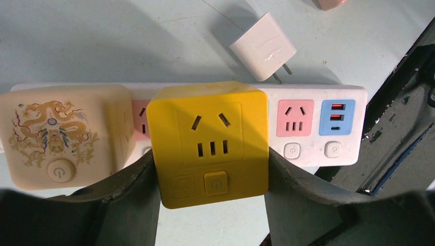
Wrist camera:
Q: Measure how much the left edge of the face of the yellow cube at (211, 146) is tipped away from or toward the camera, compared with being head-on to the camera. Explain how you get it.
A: Normal (right, down, forward): (0.13, 0.23, -0.96)
Result: Toward by 6 degrees.
